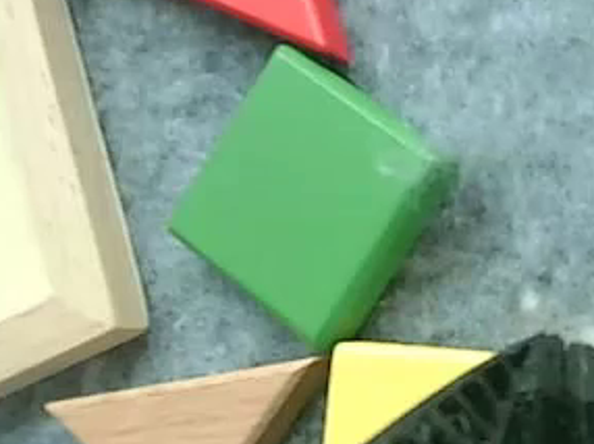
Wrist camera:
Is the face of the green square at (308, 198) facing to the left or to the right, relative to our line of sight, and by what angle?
To the left by 35 deg
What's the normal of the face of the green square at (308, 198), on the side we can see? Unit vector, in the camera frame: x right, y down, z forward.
x=-0.57, y=-0.09, z=-0.81
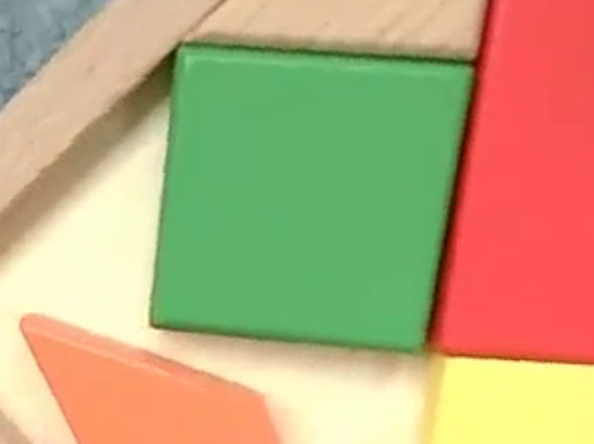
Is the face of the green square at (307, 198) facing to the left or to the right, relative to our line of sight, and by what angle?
To the right by 6 deg
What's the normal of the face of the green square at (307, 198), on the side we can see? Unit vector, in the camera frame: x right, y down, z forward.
x=0.10, y=0.03, z=-0.99
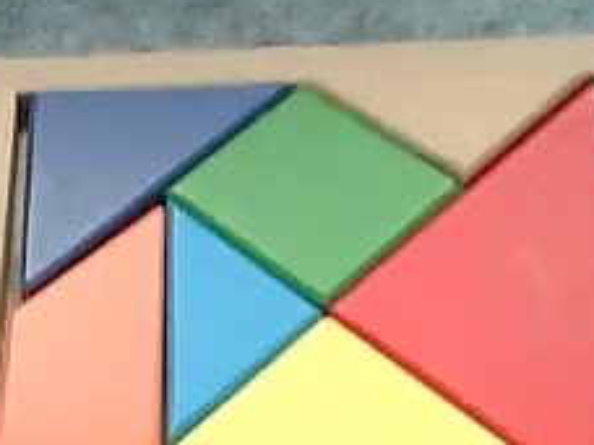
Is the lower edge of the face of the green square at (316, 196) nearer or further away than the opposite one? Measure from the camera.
Nearer
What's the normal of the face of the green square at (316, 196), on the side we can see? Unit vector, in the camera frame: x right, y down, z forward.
x=0.08, y=-0.65, z=-0.76
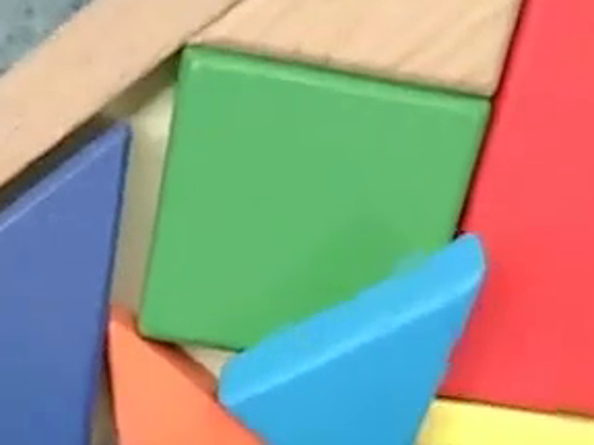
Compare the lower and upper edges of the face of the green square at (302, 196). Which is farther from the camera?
The lower edge
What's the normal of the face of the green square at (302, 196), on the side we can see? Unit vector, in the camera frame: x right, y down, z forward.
x=0.08, y=0.22, z=-0.97
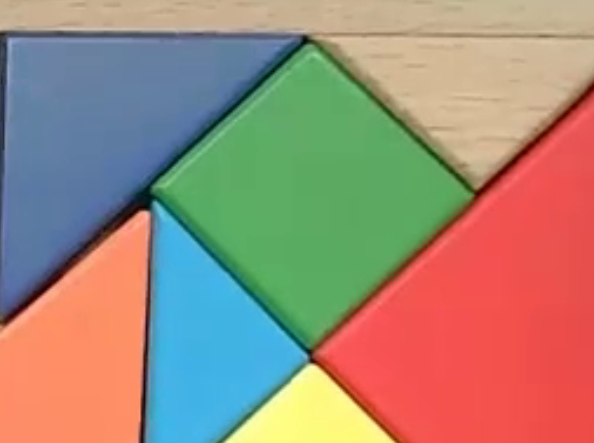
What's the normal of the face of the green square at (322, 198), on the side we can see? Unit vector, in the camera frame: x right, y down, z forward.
x=0.24, y=-0.23, z=-0.94
